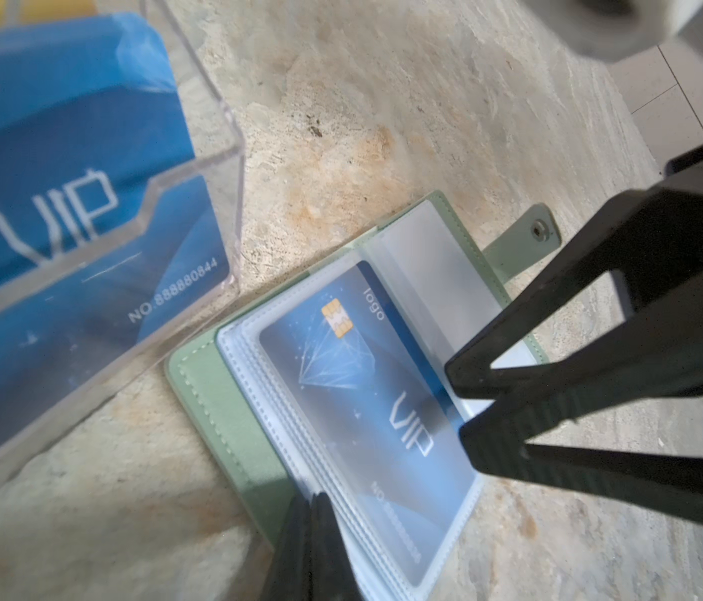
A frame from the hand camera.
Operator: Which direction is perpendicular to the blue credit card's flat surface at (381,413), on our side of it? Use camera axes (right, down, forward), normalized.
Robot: (0.57, -0.33, -0.75)
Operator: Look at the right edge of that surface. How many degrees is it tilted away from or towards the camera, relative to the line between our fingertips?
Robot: 27° away
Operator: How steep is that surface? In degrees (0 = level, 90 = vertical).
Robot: 1°
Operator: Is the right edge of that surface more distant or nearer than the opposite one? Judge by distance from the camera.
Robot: more distant
